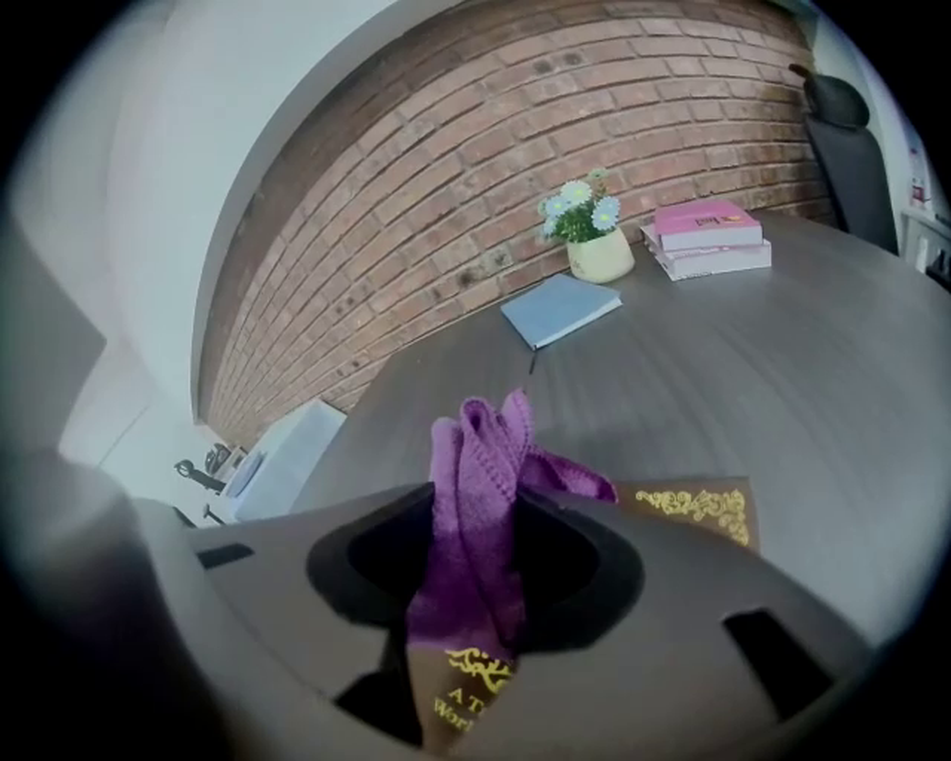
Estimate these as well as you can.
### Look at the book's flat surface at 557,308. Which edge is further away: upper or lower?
the upper edge

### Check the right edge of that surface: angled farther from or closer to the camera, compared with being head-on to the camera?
closer to the camera

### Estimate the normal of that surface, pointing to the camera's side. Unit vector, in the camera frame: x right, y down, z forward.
x=-0.51, y=-0.68, z=-0.52

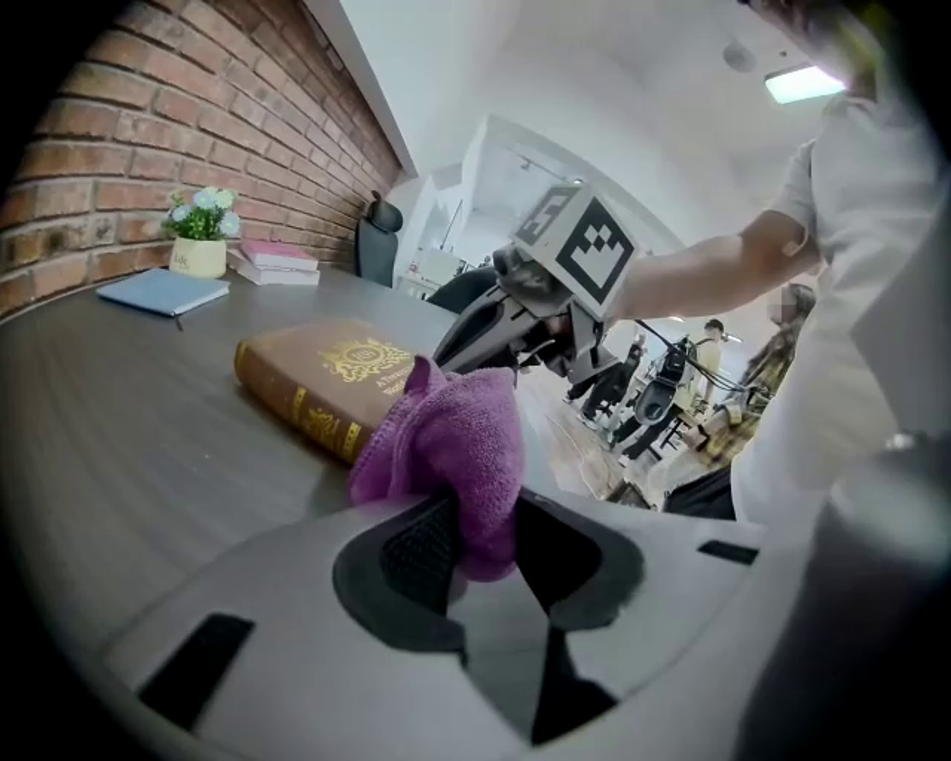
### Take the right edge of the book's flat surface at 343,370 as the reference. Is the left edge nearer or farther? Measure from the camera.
nearer

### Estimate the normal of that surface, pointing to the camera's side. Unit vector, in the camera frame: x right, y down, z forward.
x=0.39, y=-0.83, z=-0.40

